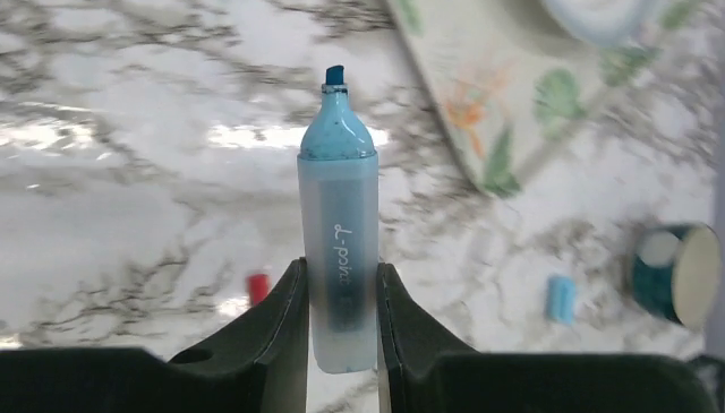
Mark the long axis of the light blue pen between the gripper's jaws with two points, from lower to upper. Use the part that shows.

(346,372) and (334,66)

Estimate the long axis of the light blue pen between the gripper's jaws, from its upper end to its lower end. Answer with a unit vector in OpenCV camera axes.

[0.02, 0.95, 0.30]

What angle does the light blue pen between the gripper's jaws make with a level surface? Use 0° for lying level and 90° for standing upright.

10°.

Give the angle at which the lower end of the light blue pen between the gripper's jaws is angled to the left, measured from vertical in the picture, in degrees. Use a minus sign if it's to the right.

-2

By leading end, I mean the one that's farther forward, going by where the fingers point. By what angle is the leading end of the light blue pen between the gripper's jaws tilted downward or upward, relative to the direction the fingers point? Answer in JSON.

{"direction": "up", "degrees": 58}

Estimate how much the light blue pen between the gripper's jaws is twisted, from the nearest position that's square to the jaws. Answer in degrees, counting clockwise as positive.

-1

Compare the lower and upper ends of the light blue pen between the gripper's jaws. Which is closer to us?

The upper end.

